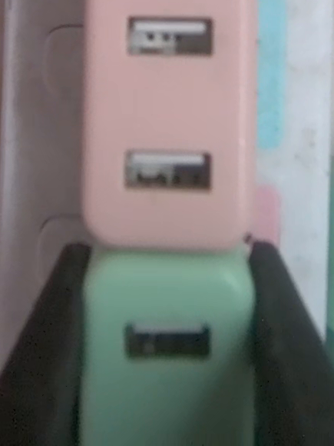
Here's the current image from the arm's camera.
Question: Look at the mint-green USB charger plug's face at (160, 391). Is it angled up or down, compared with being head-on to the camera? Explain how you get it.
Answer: Normal (right, down, forward): x=-0.01, y=0.38, z=-0.92
Result: down

